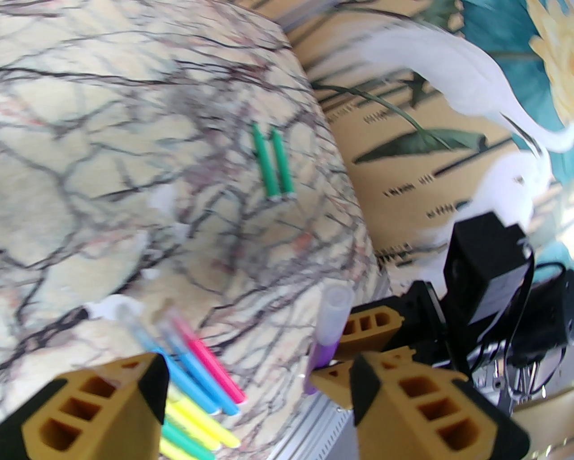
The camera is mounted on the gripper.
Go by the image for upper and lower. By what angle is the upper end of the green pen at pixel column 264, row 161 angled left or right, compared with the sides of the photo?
16° left
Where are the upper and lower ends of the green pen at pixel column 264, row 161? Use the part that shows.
column 253, row 122 and column 275, row 201
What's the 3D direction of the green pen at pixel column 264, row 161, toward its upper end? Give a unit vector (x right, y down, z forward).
[-0.26, -0.96, 0.04]
